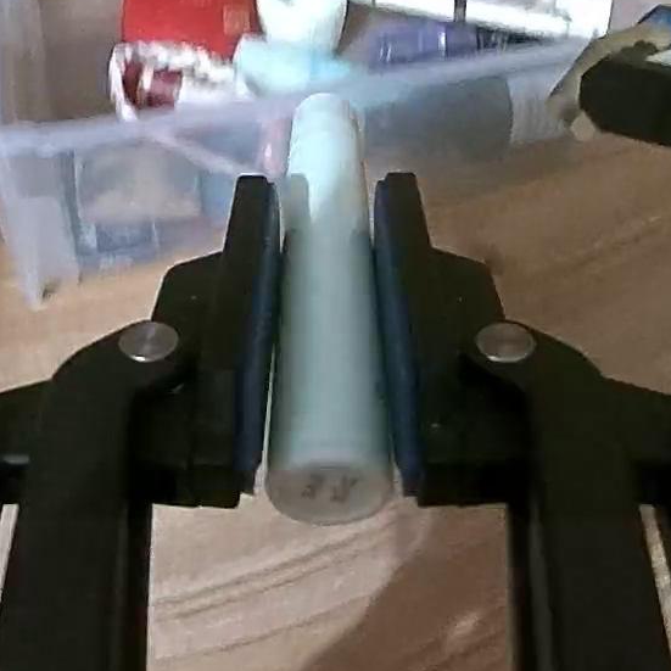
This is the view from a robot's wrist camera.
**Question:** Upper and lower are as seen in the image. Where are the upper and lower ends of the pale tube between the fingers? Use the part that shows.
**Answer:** x=323, y=94 and x=331, y=524

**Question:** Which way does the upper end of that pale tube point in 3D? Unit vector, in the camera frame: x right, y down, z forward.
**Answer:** (-0.02, -0.74, 0.67)

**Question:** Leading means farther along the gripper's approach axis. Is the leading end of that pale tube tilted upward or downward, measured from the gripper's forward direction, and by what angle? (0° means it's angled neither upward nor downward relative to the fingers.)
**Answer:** 8 degrees up

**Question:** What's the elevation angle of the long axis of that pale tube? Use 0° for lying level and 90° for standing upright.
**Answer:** 15 degrees

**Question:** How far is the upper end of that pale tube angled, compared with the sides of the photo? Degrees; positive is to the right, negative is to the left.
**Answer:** -1

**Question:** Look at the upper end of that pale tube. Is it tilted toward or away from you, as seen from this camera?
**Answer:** away

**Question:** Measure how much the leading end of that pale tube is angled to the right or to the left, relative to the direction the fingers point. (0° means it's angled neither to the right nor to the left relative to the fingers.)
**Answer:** 0 degrees

